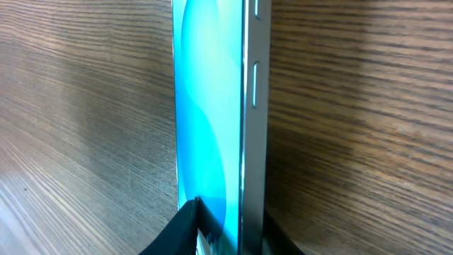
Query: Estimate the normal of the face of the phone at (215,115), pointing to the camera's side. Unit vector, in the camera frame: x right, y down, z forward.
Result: x=-0.79, y=0.08, z=-0.61
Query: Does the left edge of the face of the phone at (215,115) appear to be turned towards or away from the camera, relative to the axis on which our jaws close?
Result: Away from the camera.
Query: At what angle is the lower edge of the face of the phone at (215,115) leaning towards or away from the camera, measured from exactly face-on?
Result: 5 degrees away from the camera.
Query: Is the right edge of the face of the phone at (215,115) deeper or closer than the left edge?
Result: Closer.
